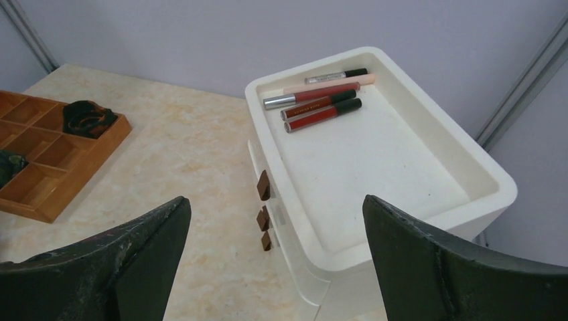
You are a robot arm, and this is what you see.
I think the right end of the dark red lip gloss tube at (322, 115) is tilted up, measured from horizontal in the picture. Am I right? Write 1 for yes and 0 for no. 1
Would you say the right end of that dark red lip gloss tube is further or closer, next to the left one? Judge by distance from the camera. further
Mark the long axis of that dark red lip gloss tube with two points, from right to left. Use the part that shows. (361, 101) and (285, 128)
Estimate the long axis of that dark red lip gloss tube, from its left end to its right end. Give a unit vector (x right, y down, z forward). [0.90, -0.35, 0.25]
